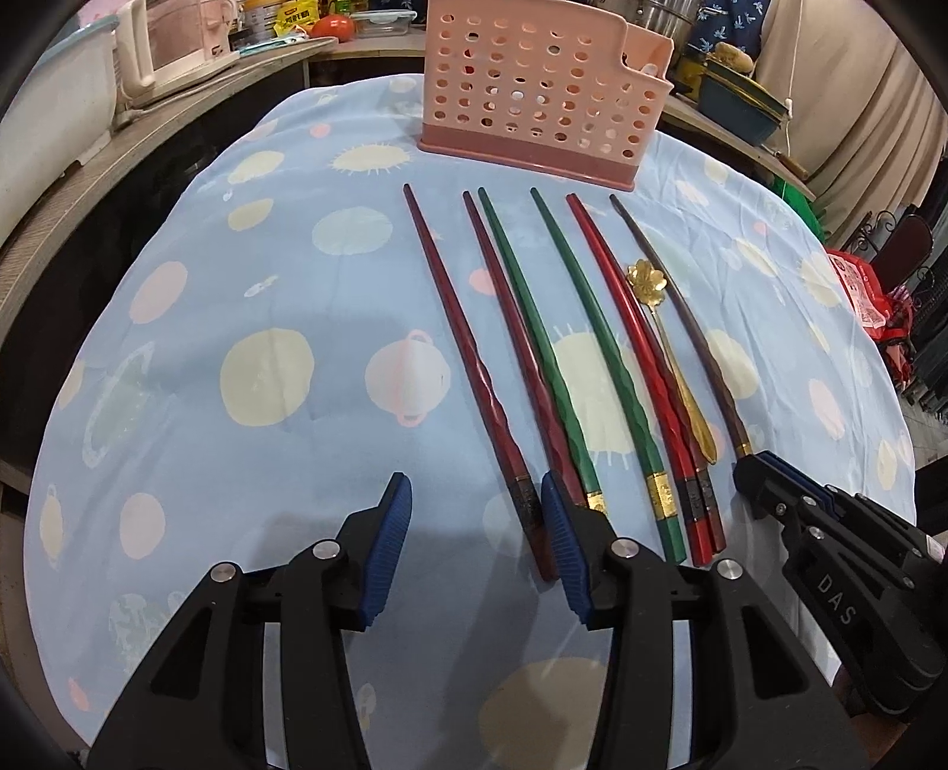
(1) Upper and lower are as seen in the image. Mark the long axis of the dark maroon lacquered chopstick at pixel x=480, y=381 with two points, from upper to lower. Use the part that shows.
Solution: x=405, y=184 and x=554, y=579
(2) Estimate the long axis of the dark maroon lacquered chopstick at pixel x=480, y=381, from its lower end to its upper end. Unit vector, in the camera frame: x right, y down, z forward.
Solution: [-0.31, -0.84, 0.44]
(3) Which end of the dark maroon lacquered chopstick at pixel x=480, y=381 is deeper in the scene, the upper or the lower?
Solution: The upper end
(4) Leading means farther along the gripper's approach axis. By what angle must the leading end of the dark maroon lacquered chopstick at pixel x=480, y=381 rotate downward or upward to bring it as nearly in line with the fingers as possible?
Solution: Turn it 47° downward
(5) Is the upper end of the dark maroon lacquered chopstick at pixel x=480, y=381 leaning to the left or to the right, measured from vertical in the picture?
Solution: To the left
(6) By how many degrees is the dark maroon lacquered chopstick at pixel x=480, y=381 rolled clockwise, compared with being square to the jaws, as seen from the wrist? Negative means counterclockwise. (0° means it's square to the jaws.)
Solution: -24
